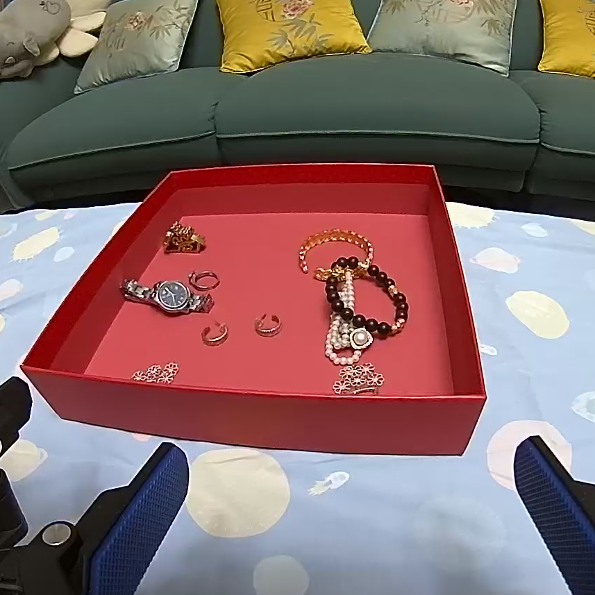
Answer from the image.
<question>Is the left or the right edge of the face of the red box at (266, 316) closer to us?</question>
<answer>the right edge</answer>
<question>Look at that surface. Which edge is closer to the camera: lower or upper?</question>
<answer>the lower edge</answer>
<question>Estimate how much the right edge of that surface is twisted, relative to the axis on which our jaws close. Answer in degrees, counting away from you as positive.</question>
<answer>-1</answer>
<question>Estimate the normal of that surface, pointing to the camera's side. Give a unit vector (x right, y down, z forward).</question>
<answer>(-0.10, -0.75, -0.65)</answer>
